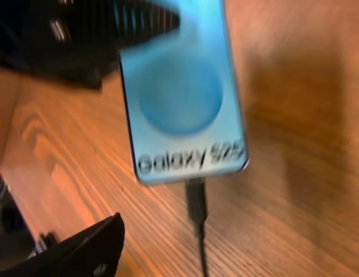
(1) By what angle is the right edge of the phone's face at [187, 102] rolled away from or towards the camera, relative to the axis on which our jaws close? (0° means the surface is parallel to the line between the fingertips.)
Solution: Towards by 2°
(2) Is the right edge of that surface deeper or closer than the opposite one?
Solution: Closer
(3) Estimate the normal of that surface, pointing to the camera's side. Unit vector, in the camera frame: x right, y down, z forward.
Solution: (-0.29, -0.04, -0.96)
